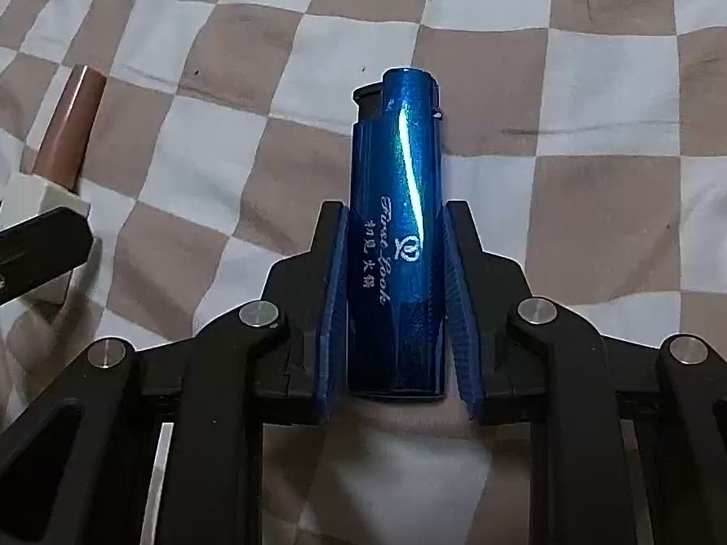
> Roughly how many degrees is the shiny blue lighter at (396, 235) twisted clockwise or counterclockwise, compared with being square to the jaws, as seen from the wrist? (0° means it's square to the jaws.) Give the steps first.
Ends: upper (398, 68); lower (395, 399)
Axis, lower to upper (right, down, forward): x=0.03, y=-0.99, z=0.14
Fingers: x=0.05, y=-0.58, z=0.81
Result: 1° clockwise.
